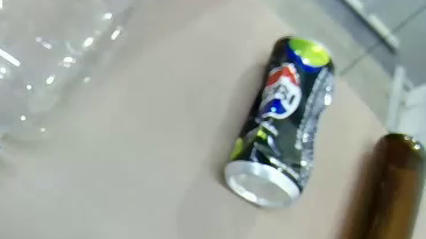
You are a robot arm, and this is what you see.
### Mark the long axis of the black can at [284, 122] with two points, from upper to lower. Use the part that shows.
[305, 38] and [258, 205]

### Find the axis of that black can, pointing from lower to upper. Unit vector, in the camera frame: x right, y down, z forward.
[0.32, -0.83, 0.45]

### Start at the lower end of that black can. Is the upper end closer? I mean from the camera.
No.

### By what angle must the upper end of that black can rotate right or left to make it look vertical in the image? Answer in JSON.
{"turn": "left", "degrees": 16}

